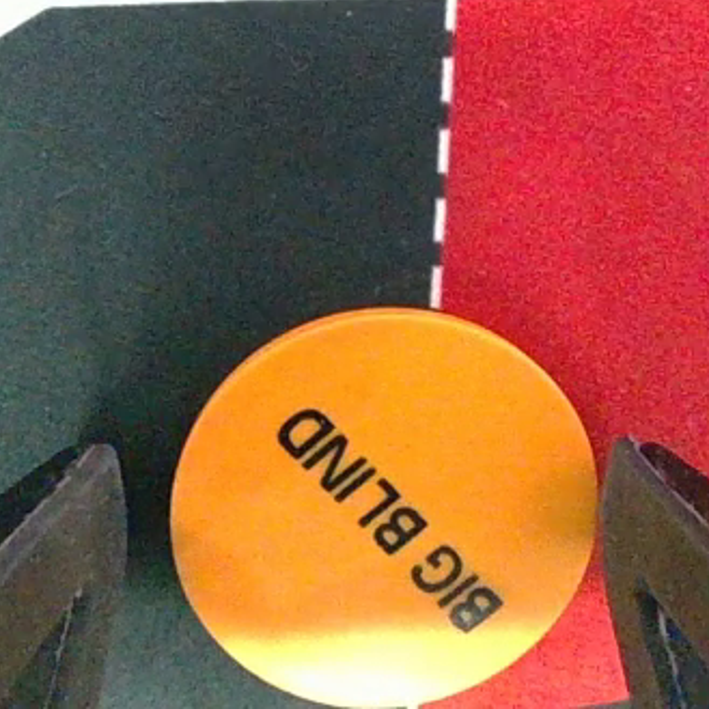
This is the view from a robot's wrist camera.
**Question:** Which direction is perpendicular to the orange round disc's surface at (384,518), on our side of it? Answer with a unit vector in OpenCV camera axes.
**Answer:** x=0.08, y=0.34, z=-0.94

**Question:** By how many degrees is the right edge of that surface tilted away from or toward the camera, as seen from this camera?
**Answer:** away by 7 degrees

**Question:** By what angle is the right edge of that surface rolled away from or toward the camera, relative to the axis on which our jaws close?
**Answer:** away by 5 degrees

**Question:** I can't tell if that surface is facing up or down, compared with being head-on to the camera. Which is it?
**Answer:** down

